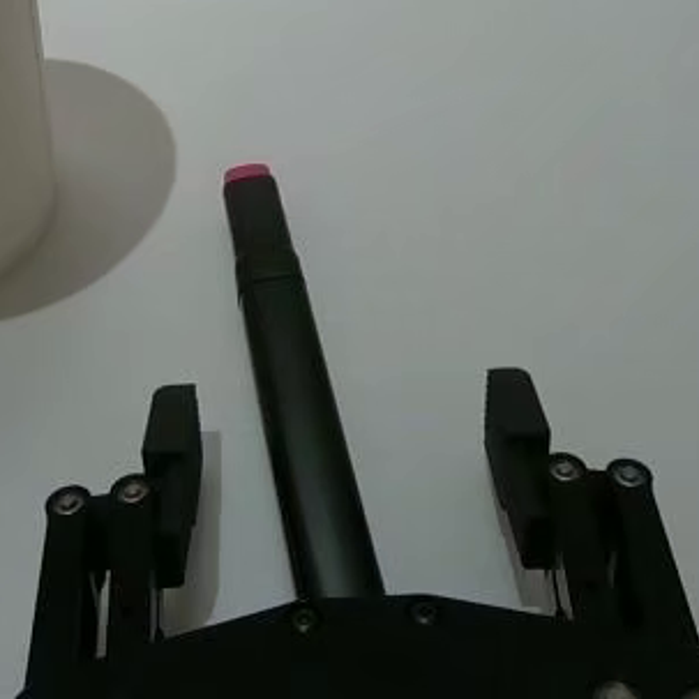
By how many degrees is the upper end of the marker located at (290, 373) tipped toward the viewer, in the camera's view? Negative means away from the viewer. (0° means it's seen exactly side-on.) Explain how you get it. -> Ends: upper (249, 164); lower (336, 605)
Axis, lower to upper (right, down, forward): [-0.21, -0.83, 0.52]
Result: -32
